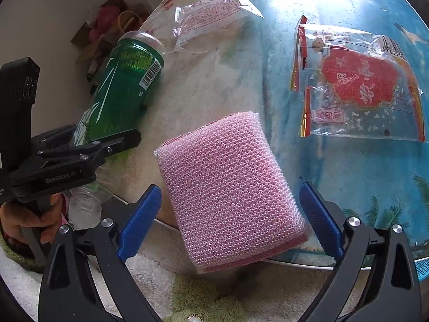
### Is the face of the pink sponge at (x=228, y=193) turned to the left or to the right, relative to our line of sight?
Left.

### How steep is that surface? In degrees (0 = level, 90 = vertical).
5°.

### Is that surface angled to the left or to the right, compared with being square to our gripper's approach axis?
Left.

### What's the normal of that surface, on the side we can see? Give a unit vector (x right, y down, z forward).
[-0.27, -0.21, -0.94]

